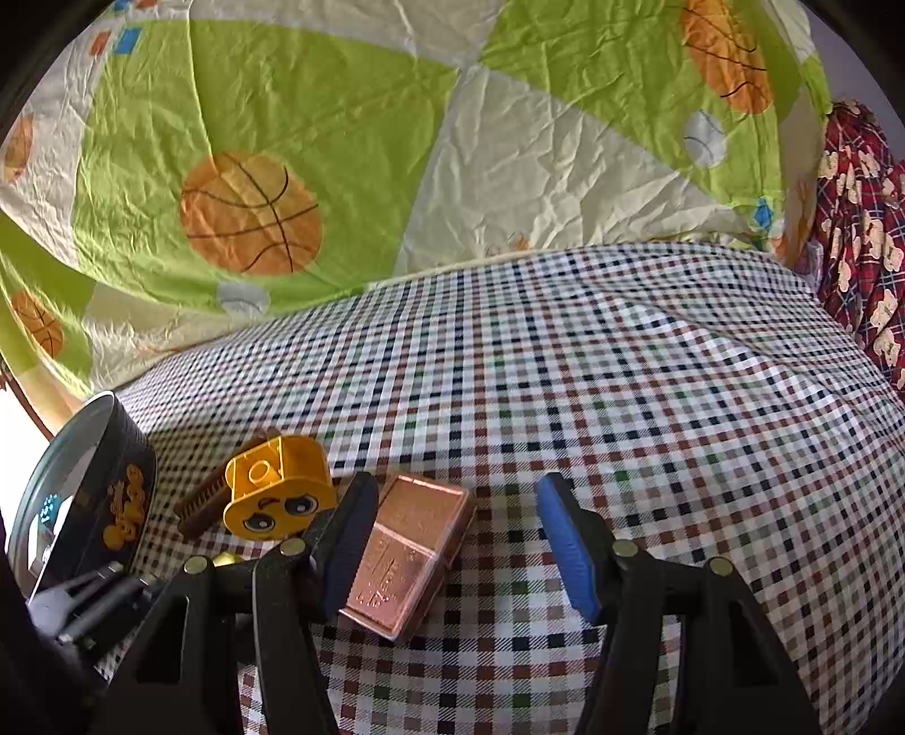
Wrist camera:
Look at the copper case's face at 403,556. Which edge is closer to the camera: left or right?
Right.
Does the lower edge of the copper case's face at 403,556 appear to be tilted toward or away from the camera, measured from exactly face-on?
Toward.
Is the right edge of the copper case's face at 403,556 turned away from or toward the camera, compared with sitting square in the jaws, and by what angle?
12° toward.
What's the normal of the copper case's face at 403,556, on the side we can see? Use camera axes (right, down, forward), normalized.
[-0.21, -0.78, -0.59]
